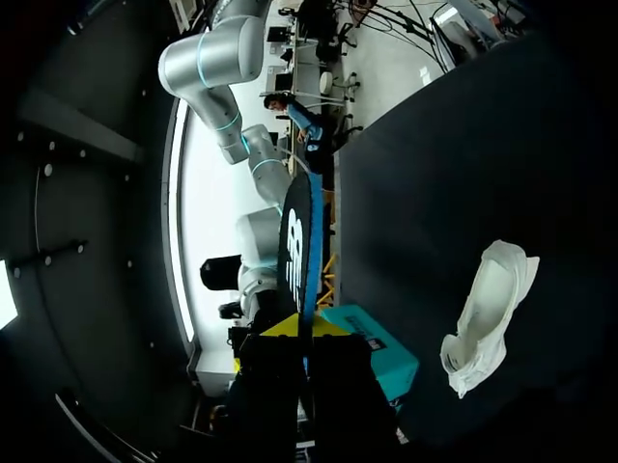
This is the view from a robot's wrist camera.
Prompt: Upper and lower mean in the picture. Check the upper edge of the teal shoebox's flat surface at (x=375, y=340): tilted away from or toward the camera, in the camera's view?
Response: Away

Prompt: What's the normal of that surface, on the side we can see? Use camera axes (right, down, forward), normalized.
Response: (-0.01, -1.00, -0.10)

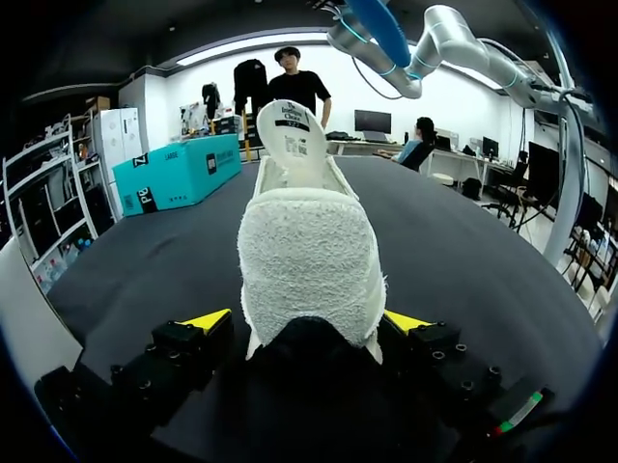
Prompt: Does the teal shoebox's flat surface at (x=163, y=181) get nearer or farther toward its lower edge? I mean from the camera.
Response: Farther

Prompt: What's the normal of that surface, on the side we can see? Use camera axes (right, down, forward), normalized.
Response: (0.05, 0.48, -0.87)

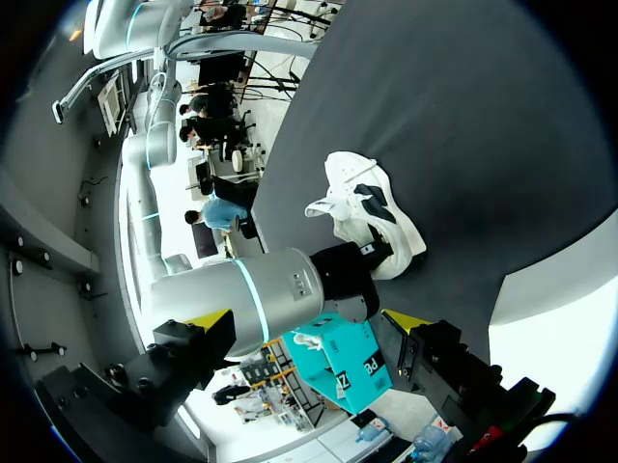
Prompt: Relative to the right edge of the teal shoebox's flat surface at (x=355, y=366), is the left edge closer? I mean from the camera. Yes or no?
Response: Yes

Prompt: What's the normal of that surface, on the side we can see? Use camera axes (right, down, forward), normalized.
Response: (0.40, -0.39, -0.83)

